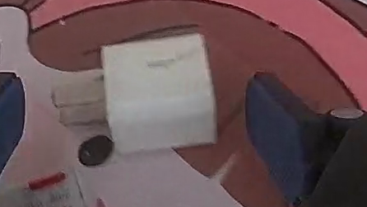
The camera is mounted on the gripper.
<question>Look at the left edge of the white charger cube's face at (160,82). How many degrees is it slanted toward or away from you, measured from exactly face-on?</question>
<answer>Away by 4 deg</answer>
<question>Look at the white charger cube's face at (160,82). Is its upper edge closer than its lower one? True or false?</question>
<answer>False</answer>
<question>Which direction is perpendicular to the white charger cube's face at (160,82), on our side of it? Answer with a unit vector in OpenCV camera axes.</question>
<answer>(-0.02, -0.42, -0.91)</answer>
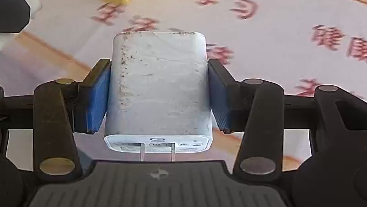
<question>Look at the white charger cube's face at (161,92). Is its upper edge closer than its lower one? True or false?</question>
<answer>False</answer>
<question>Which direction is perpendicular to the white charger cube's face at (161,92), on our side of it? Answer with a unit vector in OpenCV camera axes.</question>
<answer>(0.08, -0.37, -0.92)</answer>
